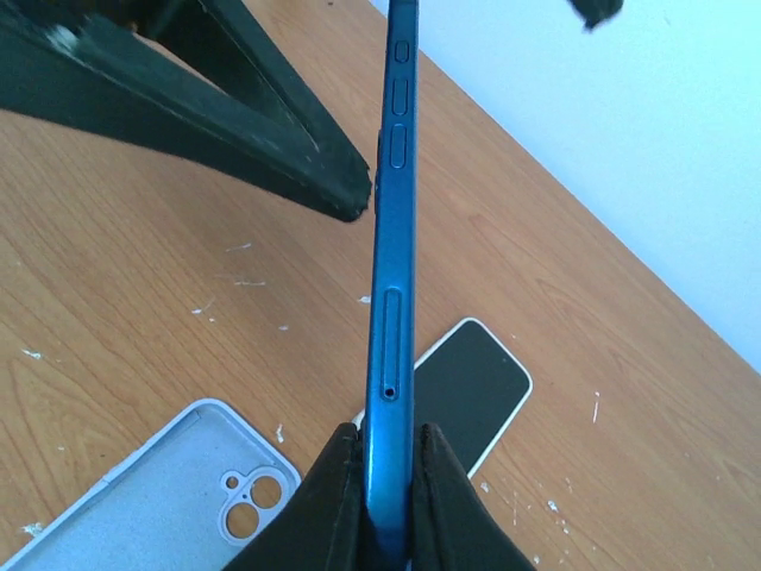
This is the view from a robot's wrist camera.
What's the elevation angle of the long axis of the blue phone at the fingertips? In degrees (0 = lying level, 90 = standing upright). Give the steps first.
Ends: upper [403, 0]; lower [384, 567]
Axis, lower to upper (right, down, forward): x=0.04, y=-0.91, z=0.42
Up: x=0.44, y=-0.54, z=-0.72
Result: 12 deg.
